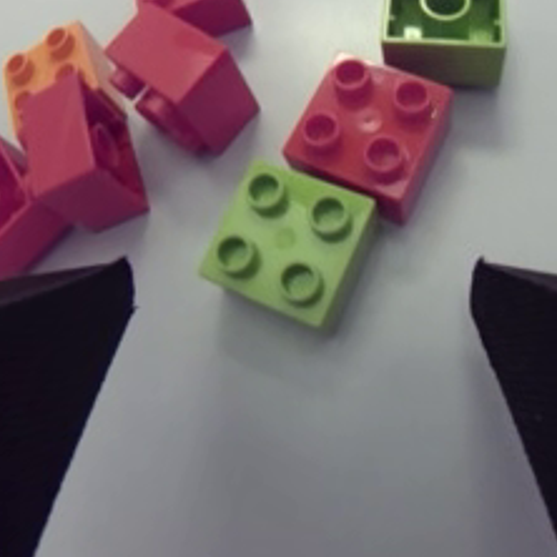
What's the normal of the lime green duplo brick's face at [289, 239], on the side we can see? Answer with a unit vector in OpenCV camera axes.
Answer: x=-0.25, y=-0.22, z=-0.94
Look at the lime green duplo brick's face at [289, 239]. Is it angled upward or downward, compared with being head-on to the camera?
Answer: up
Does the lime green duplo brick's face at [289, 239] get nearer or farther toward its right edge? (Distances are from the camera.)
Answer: nearer
